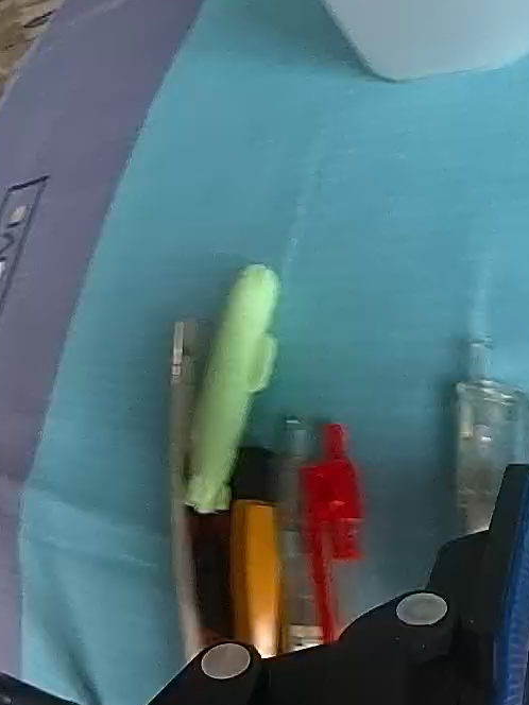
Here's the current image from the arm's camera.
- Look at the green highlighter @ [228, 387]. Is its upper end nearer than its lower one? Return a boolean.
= false
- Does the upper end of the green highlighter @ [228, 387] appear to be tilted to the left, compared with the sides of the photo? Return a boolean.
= false
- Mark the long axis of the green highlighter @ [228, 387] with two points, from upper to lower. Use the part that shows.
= [265, 266] and [199, 511]
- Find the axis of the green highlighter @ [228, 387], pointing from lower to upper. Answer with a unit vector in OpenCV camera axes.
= x=0.27, y=-0.91, z=0.32
